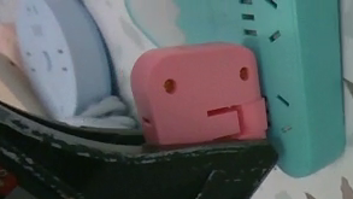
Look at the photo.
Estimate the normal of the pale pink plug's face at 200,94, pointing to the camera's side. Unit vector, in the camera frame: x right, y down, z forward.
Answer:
[0.37, 0.08, -0.93]
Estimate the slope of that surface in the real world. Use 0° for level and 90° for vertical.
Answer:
83°.
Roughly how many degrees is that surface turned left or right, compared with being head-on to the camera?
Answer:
24° right.
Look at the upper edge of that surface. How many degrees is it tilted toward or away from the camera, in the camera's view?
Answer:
5° toward.
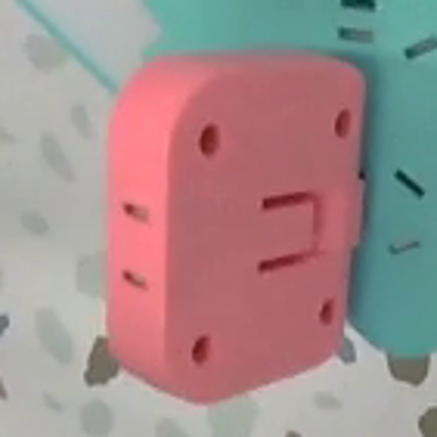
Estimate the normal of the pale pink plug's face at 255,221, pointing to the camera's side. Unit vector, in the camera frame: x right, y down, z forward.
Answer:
[0.68, 0.23, -0.70]
